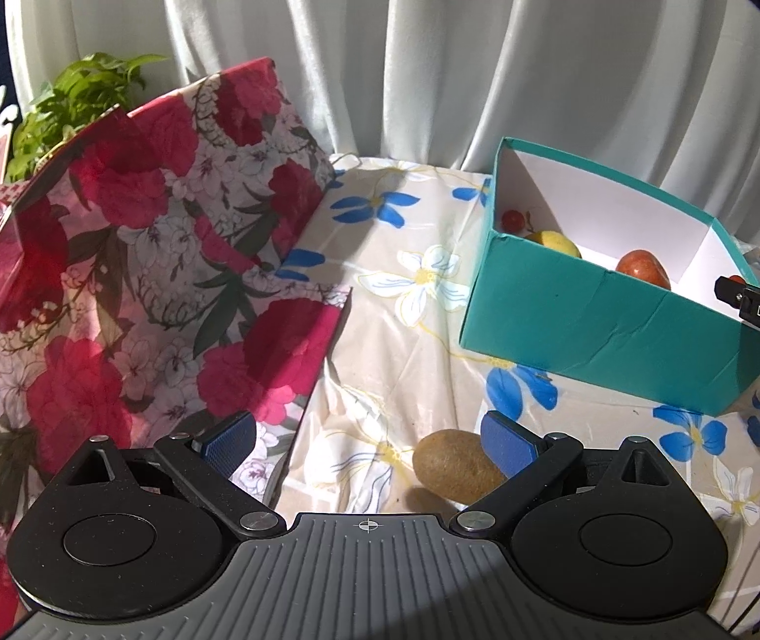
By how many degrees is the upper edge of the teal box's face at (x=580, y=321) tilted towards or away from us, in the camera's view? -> towards by 44 degrees
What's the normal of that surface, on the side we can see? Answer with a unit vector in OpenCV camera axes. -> [-0.33, 0.70, -0.64]
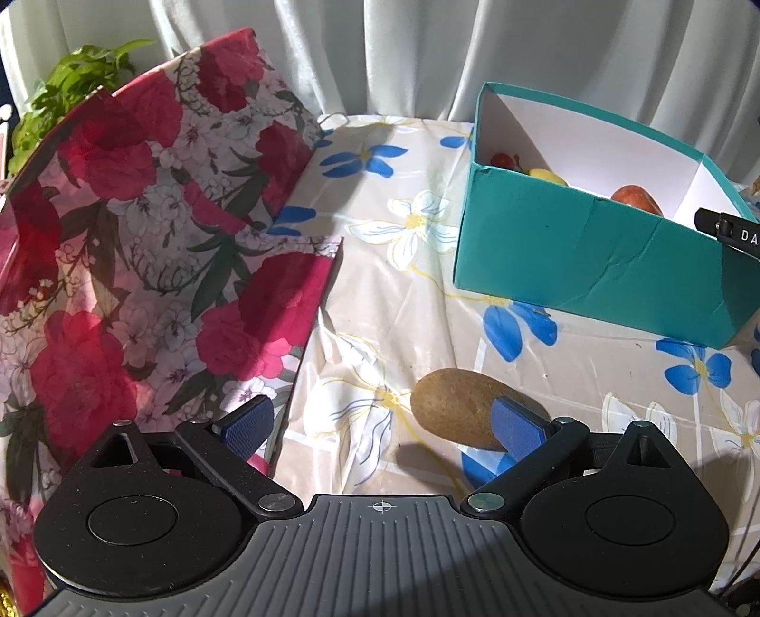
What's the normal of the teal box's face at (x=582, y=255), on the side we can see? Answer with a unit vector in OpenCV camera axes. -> [-0.28, 0.77, -0.57]
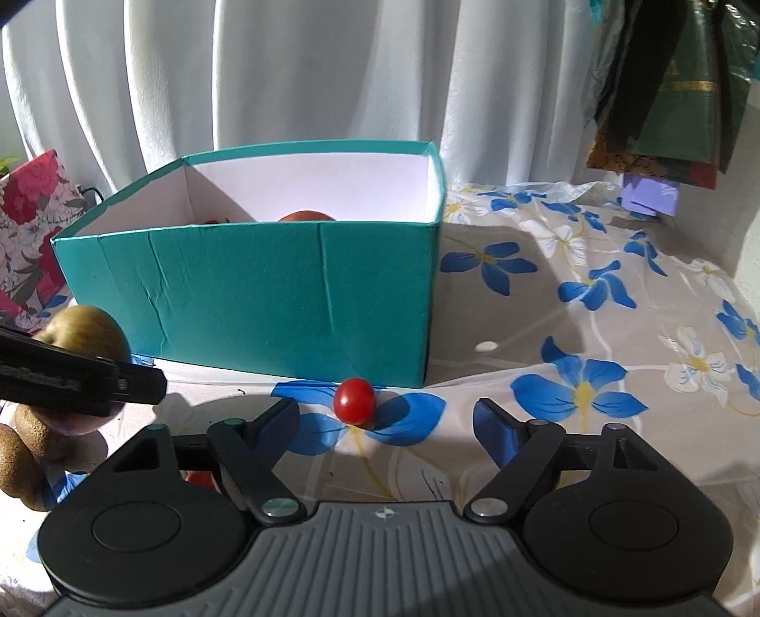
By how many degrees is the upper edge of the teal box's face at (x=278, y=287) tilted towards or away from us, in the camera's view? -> towards by 37 degrees
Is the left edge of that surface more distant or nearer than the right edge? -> more distant
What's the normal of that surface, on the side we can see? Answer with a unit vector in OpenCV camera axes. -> [-0.10, 0.61, -0.79]
